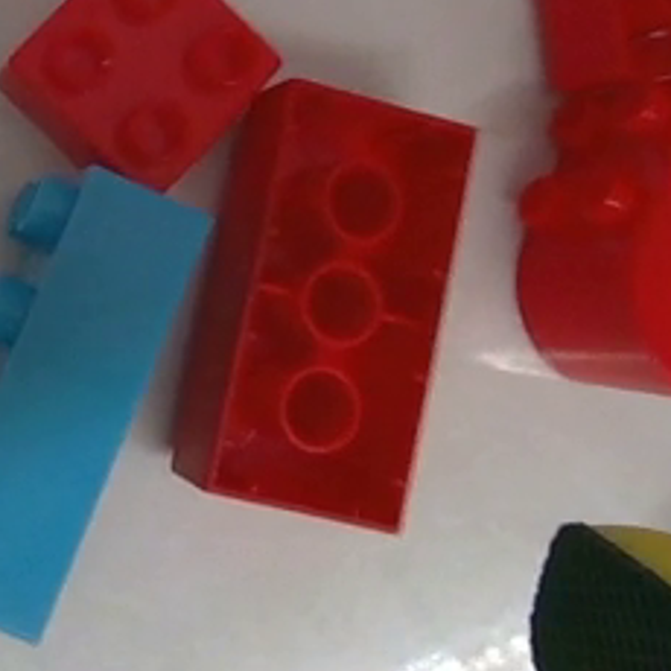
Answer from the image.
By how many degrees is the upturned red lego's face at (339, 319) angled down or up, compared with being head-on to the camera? Down by 1°.
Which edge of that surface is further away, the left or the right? Right.
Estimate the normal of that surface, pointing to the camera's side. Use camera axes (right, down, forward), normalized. (0.36, 0.03, -0.93)
